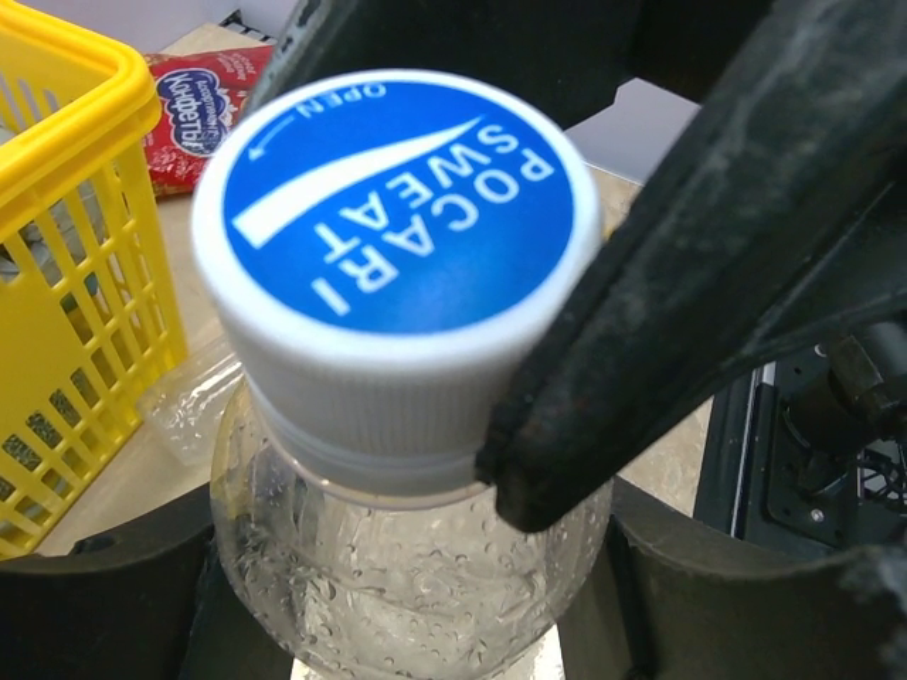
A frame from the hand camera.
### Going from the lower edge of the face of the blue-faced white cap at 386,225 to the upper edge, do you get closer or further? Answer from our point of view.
Further.

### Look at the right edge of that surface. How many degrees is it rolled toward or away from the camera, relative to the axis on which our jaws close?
2° away.

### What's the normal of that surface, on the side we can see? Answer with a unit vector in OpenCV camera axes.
(0.04, -0.49, -0.87)

